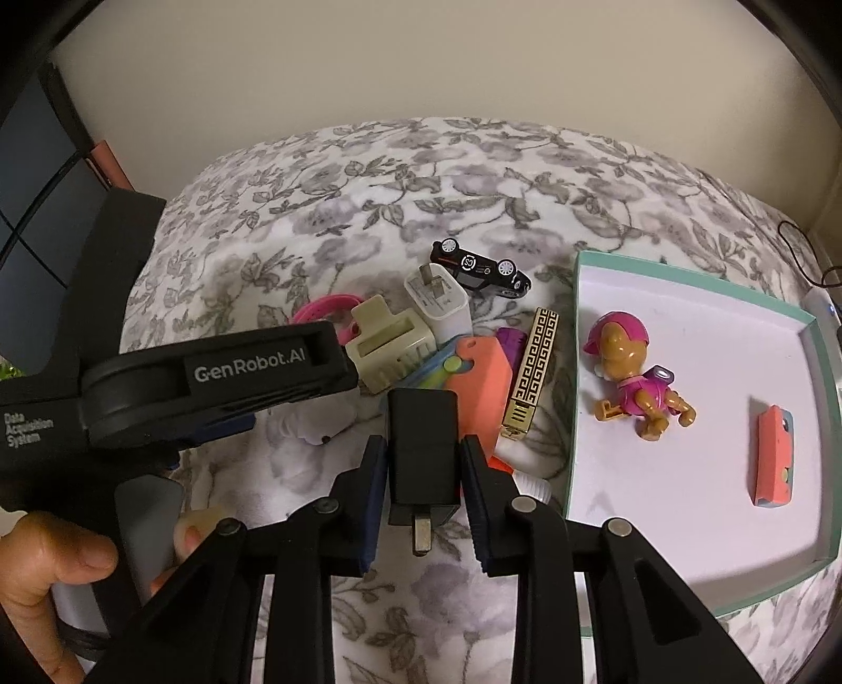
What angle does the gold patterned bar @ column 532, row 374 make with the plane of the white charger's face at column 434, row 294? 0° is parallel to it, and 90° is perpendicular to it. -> 2 degrees
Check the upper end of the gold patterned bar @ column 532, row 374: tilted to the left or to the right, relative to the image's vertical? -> To the right
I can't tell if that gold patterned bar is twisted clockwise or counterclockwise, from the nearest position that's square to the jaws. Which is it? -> Clockwise
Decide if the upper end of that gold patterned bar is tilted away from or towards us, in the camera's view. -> Away from us
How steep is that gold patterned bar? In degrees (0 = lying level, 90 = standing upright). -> 1 degree
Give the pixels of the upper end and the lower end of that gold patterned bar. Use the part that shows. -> column 550, row 309 and column 510, row 438
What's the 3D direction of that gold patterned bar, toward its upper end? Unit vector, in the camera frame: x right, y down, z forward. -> (0.40, -0.83, 0.40)
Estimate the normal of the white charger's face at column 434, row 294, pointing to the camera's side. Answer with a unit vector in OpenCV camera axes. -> (-0.22, -0.47, -0.86)
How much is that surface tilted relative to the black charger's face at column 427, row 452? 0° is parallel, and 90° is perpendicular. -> 23 degrees
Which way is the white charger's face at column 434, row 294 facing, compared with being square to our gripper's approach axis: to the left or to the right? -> To the left
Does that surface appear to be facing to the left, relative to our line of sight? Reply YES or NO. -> YES
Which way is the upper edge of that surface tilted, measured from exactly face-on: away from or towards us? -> Away from us
